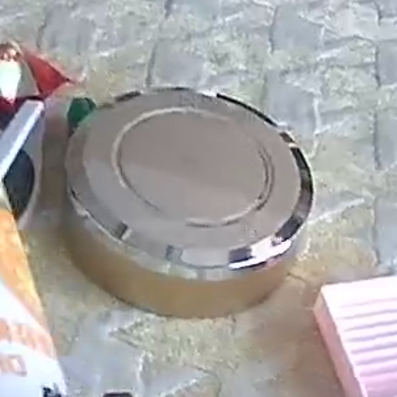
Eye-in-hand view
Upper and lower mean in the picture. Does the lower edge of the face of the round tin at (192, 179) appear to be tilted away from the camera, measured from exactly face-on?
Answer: nope
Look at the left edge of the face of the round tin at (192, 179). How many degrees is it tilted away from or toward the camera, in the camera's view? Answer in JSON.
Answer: {"direction": "toward", "degrees": 13}
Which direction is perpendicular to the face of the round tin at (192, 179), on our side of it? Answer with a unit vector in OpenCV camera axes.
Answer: [0.17, -0.66, -0.73]
